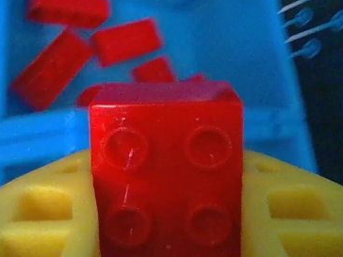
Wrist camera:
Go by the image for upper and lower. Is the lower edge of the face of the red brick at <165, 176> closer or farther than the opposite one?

farther

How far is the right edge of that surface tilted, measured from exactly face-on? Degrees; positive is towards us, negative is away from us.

0

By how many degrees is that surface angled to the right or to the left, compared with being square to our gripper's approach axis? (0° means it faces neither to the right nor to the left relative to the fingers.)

to the right by 1°

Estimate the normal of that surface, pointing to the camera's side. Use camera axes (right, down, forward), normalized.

x=0.02, y=0.31, z=-0.95

